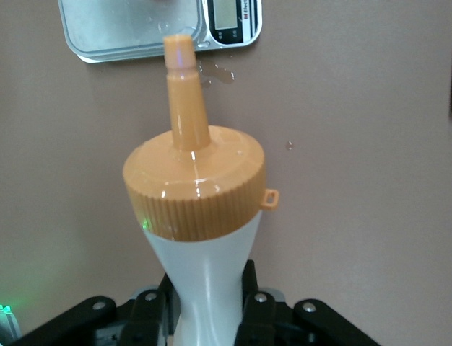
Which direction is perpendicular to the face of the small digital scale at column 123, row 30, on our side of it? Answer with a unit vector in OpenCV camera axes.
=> x=-0.19, y=0.27, z=-0.94
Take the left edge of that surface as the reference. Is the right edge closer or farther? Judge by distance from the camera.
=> Closer.
